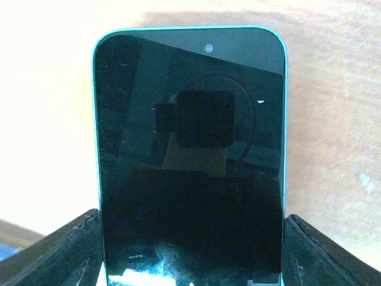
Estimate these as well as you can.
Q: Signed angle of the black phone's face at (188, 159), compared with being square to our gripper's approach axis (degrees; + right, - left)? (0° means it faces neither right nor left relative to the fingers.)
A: -1
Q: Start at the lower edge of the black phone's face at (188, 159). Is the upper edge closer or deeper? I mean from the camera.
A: Closer.
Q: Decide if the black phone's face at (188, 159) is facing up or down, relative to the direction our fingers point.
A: Up.
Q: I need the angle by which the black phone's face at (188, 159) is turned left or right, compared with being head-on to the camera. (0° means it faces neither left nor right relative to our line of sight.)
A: 2° left.
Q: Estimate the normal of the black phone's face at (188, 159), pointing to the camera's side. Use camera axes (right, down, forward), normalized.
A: [-0.03, 0.10, -0.99]
